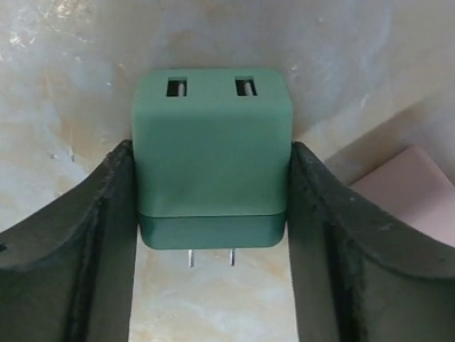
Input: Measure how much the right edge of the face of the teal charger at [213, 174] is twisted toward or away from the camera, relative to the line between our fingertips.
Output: Away by 2 degrees
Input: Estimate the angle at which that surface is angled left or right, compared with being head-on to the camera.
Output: Right by 2 degrees
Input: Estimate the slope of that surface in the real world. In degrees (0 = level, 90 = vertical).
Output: 10 degrees
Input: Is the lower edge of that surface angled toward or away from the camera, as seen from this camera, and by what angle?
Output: Away by 27 degrees
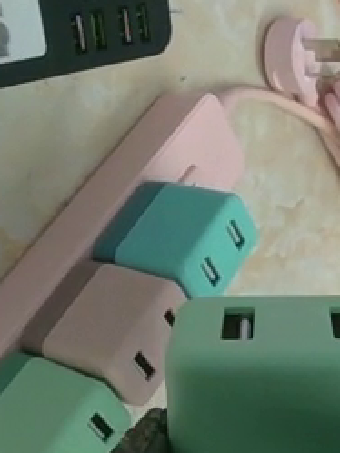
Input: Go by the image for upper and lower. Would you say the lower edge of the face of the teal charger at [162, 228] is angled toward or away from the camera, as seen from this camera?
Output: Toward
